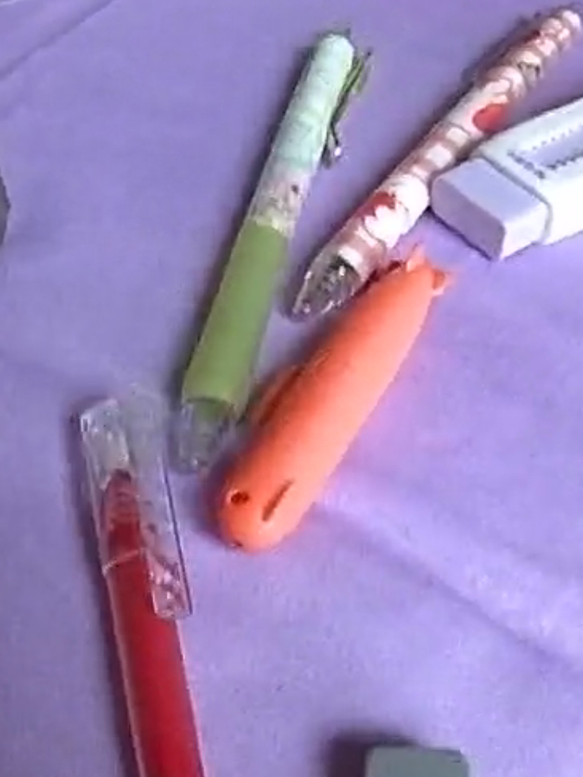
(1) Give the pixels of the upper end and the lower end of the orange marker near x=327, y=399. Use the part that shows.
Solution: x=424, y=258 and x=233, y=544
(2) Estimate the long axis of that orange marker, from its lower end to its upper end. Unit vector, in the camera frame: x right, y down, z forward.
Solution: (0.47, -0.71, 0.53)
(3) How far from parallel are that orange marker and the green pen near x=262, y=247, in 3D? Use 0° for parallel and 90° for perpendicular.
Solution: 16°
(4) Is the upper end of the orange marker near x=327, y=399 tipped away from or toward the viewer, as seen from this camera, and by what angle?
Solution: 34° away
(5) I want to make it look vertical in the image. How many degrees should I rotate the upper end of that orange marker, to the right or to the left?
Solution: turn it 34° left
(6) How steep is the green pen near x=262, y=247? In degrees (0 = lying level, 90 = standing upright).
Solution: 1°
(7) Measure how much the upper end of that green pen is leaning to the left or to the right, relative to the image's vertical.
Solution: 19° right
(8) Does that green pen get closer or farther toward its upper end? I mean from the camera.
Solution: farther
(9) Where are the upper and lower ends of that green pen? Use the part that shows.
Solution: x=341, y=32 and x=189, y=469
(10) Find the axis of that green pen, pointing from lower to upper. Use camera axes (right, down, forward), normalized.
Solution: (0.22, -0.80, 0.56)
